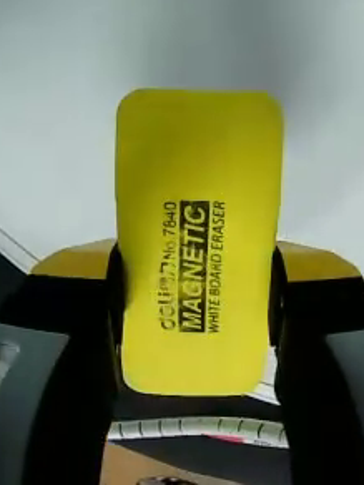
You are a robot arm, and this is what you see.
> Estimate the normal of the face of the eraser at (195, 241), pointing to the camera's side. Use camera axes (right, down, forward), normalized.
[-0.04, 0.30, -0.95]
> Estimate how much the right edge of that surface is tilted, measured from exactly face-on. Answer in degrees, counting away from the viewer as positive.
0
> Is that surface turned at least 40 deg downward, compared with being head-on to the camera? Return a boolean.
false
